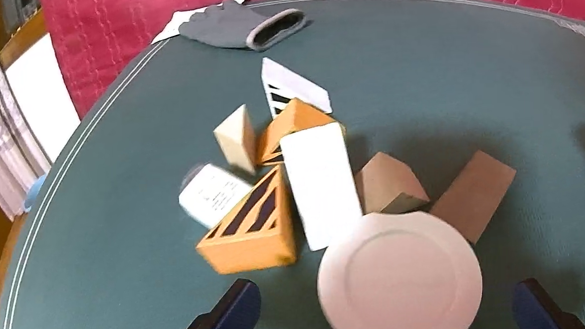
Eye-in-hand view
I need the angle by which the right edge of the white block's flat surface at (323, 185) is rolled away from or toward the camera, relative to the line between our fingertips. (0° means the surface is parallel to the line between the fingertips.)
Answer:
away from the camera by 17 degrees
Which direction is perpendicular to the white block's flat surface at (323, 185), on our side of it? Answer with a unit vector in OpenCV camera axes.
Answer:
[0.01, -0.03, -1.00]
